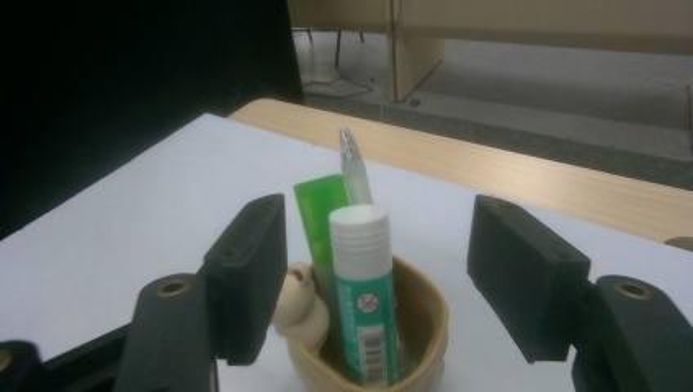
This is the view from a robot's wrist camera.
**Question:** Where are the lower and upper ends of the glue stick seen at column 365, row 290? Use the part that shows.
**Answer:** column 371, row 386 and column 360, row 205

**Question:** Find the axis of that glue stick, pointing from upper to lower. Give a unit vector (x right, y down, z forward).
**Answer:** x=0.07, y=0.98, z=0.20

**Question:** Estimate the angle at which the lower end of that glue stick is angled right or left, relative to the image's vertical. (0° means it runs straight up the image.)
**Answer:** 4° right

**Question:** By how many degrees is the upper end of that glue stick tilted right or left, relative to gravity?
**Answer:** 5° right

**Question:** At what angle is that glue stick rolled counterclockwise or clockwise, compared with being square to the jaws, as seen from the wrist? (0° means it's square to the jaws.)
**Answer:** 4° counterclockwise

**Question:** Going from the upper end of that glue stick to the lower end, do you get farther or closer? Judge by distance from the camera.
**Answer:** farther

